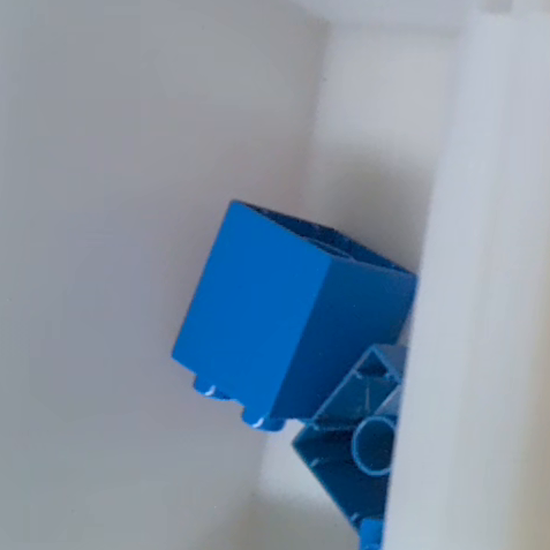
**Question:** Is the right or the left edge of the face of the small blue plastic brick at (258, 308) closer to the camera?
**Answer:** right

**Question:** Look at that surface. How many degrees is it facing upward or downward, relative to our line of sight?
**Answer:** up by 8°

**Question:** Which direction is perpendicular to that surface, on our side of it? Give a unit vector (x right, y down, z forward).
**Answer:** (-0.69, -0.13, -0.71)

